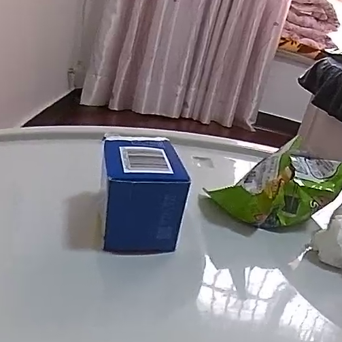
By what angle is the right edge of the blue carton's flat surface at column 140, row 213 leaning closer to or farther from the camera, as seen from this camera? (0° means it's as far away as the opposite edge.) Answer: 5 degrees farther.
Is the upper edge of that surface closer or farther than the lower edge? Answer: Closer.
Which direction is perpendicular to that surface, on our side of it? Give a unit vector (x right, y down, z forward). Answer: (0.14, 0.31, -0.94)
